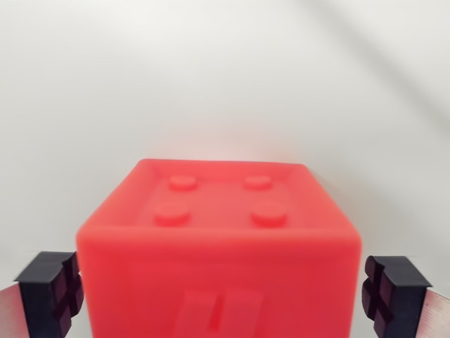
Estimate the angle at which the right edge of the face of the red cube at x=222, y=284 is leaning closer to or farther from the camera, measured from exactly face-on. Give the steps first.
Normal (right, down, forward): x=0.02, y=0.31, z=-0.95
Result: Farther by 1°.
